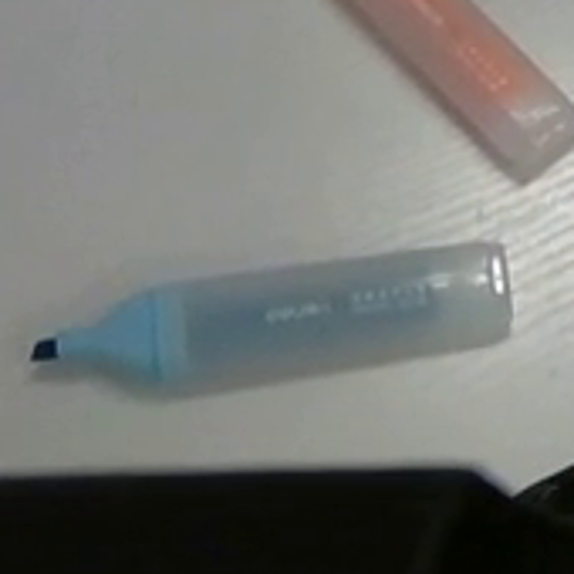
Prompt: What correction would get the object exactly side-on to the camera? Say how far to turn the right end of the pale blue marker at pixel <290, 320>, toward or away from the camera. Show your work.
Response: Ends: right <510, 288>; left <32, 358>
Axis, left to right (right, down, forward): x=0.99, y=-0.12, z=-0.05
Result: turn it away from the camera by 3 degrees

